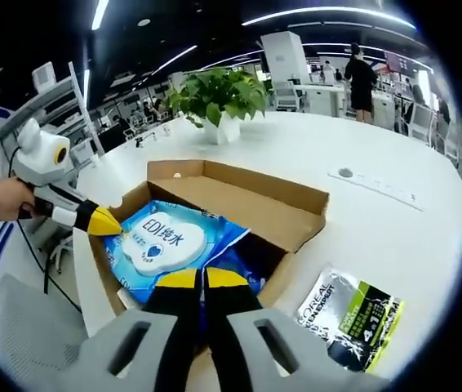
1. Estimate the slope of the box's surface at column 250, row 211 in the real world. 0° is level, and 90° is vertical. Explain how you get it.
Normal (right, down, forward): (0.15, -0.95, -0.28)
Up: (-0.18, -0.79, -0.59)
Result: 28 degrees
